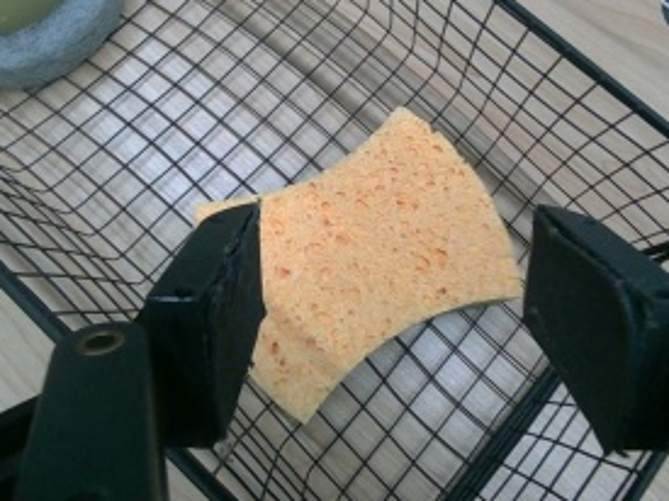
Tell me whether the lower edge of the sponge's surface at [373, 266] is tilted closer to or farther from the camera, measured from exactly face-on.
closer to the camera
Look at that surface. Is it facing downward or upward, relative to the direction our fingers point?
upward
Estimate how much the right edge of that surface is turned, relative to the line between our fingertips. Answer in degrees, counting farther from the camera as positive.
3
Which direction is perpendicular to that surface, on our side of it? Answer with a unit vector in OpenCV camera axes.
(0.03, -0.22, -0.97)
